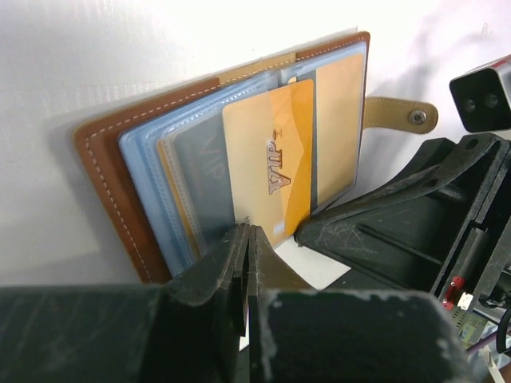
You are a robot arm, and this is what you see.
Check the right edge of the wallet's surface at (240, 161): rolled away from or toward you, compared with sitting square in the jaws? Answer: away
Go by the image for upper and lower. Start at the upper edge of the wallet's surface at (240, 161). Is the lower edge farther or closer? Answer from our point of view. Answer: farther
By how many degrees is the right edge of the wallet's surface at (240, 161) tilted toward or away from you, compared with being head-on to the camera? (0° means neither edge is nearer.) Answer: 41 degrees away
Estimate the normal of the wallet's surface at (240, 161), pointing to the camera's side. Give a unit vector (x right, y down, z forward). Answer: x=0.65, y=0.38, z=-0.66
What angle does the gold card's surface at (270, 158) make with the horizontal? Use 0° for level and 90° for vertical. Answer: 2 degrees
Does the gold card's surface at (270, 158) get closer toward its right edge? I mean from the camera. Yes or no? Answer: no
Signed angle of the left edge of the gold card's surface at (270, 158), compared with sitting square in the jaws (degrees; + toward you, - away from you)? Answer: 42
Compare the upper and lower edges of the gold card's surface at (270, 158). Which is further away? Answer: lower
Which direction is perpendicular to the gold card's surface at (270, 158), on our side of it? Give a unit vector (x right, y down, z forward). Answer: x=0.65, y=0.38, z=-0.66
